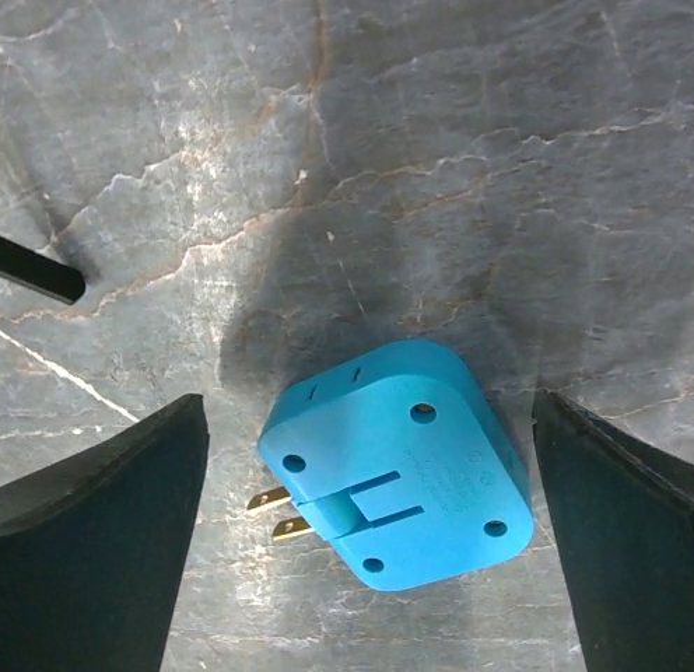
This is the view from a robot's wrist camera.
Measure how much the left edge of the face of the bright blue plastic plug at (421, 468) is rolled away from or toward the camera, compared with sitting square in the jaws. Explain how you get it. Normal (right, down, forward): [-0.14, 0.49, -0.86]
Line between the fingertips: [1.00, 0.00, -0.05]
Result: 6 degrees away from the camera
